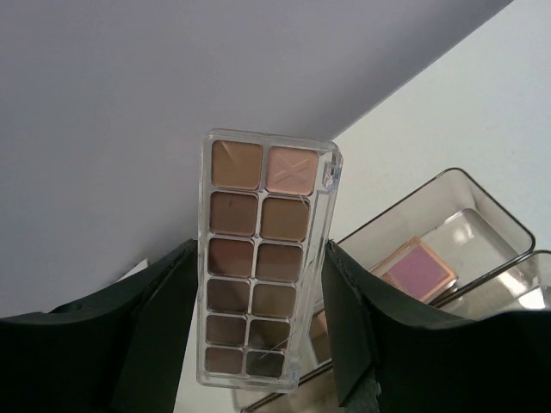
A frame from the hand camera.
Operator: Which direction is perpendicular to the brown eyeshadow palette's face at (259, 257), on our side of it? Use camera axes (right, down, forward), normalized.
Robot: x=0.04, y=0.31, z=-0.95
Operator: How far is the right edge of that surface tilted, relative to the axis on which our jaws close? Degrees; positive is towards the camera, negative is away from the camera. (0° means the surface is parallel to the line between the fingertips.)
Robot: -2
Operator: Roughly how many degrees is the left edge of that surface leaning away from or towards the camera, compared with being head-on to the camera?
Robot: 0°
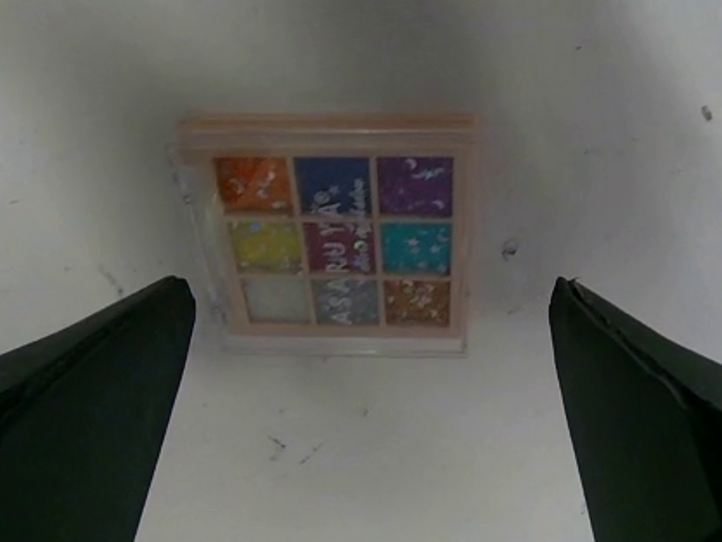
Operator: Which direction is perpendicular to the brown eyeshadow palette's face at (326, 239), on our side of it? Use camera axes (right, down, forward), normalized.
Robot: x=-0.12, y=0.69, z=-0.71
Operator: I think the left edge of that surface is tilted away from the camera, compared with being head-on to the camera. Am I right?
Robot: yes
